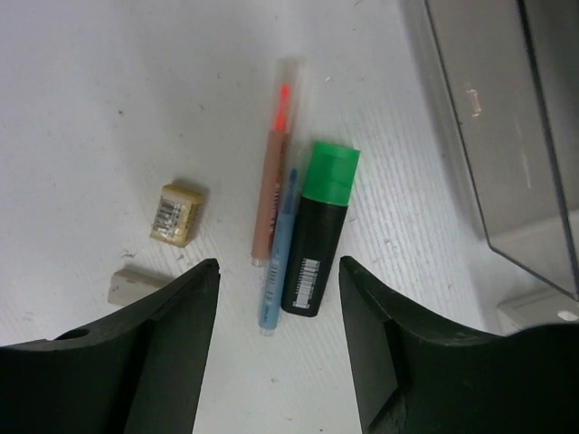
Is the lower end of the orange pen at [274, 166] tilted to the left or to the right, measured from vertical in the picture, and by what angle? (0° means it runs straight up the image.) left by 10°
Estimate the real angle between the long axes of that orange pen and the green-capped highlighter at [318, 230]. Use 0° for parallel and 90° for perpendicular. 4°
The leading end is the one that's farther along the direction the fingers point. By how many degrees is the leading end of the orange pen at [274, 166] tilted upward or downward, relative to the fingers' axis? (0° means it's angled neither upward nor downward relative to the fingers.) up by 51°
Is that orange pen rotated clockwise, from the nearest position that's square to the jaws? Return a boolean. true
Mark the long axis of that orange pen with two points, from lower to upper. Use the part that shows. [257, 266] and [292, 58]
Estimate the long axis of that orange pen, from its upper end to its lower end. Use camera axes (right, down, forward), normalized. (-0.18, 0.97, 0.19)
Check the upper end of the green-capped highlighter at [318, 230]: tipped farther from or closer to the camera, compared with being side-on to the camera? closer
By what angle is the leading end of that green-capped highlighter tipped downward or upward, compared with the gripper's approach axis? up by 55°
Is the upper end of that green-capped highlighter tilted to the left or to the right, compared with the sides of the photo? right
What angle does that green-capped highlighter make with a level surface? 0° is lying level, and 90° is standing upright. 2°
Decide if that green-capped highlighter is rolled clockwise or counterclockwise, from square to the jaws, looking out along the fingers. CW
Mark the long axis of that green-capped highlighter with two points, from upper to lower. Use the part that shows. [338, 145] and [297, 314]
